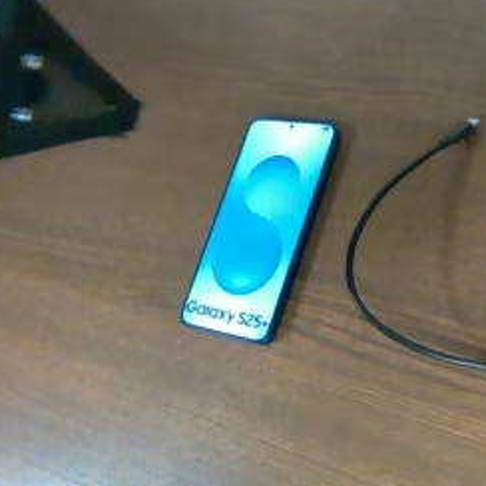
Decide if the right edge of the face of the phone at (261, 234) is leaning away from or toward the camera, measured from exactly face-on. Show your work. Normal (right, down, forward): [-0.55, -0.37, -0.75]
Result: Toward the camera
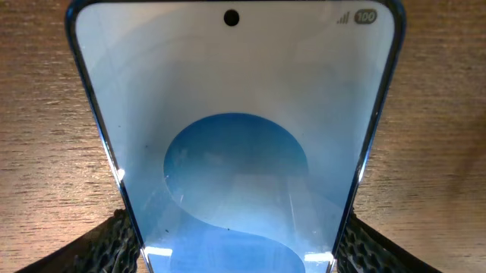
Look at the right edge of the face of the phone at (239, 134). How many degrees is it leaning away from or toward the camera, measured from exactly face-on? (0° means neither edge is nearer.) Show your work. Normal (right, down, forward): [-0.02, 0.47, -0.88]
Result: 2 degrees toward the camera
